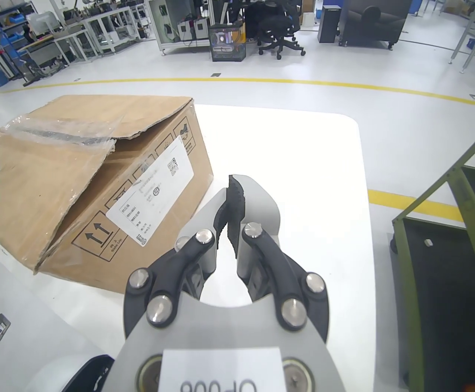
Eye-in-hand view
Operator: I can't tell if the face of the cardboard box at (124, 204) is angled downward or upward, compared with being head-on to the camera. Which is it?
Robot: Downward
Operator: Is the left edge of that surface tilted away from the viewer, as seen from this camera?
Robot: No
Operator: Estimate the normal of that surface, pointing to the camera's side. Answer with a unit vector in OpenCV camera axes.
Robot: x=0.93, y=0.23, z=-0.29
